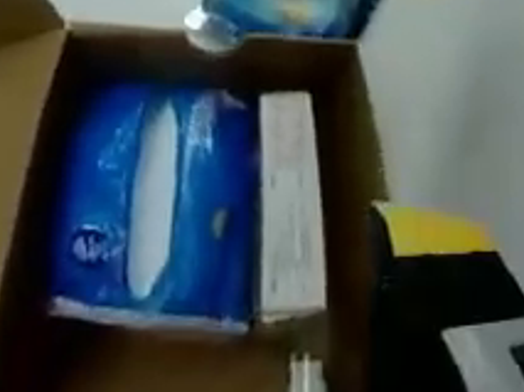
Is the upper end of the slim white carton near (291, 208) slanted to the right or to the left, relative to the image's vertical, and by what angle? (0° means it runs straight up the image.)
left by 1 degree

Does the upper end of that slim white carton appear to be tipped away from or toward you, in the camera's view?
away

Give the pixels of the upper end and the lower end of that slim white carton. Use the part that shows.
(286, 93) and (291, 321)

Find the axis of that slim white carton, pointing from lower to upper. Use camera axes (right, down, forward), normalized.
(-0.01, -0.90, 0.43)

